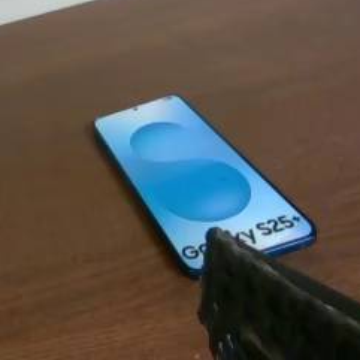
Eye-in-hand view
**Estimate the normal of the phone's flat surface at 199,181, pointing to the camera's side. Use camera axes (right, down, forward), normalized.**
x=-0.04, y=-0.72, z=-0.69

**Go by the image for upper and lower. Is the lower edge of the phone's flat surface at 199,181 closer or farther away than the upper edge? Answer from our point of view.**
Closer

